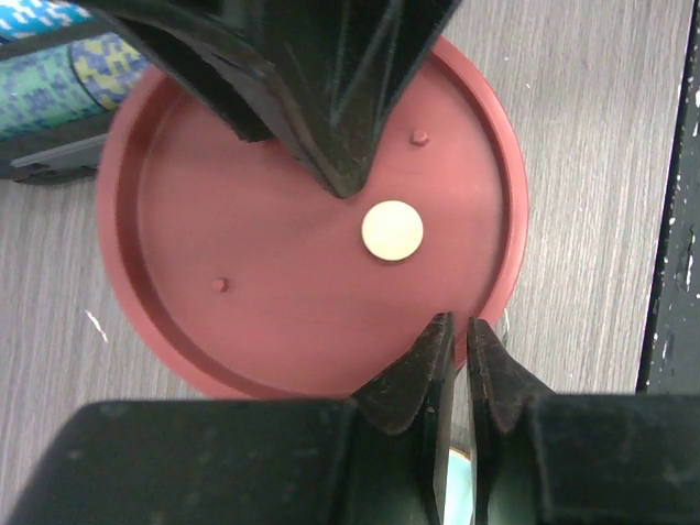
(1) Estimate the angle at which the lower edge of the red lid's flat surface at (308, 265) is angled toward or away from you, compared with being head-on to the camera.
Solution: 0°.
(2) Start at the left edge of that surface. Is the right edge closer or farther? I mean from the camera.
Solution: Closer.
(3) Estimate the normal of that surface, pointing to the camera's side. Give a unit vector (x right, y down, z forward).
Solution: [-0.23, -0.01, -0.97]
